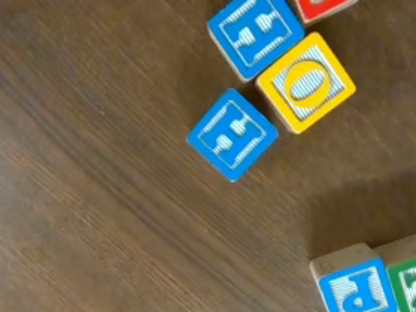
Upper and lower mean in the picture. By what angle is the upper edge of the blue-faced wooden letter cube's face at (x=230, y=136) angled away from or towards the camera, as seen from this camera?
towards by 3°
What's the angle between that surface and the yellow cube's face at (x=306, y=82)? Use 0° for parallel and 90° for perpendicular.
2°
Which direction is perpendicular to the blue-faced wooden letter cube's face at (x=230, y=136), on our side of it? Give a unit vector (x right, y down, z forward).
[-0.05, 0.08, -1.00]
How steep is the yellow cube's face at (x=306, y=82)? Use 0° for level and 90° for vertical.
2°
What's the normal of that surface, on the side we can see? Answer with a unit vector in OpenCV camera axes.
[-0.03, 0.06, -1.00]
